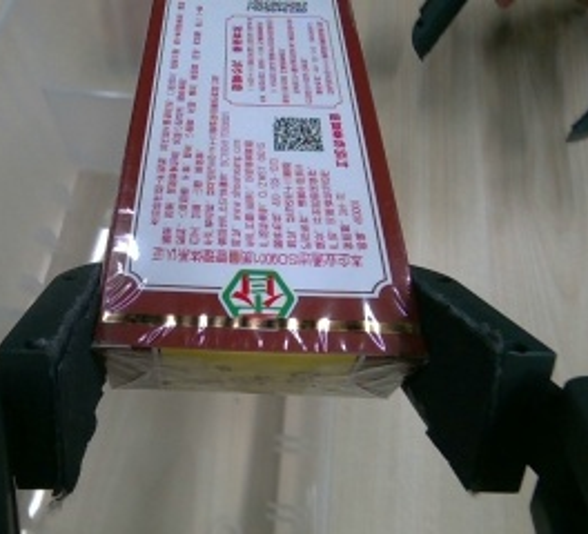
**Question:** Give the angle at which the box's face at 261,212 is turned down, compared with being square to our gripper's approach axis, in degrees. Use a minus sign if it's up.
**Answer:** -45

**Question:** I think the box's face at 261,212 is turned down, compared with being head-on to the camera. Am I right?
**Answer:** no

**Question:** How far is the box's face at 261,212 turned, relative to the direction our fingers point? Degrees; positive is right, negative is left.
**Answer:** 1

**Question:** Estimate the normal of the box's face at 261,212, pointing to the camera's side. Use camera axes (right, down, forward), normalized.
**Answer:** [0.16, -0.47, -0.87]

